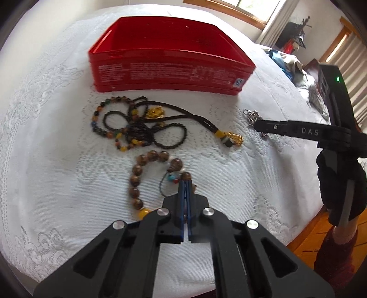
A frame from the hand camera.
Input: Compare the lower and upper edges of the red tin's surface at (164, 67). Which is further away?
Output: The lower edge.
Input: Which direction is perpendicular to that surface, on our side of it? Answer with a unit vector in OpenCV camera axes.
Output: (0.16, 0.90, -0.41)
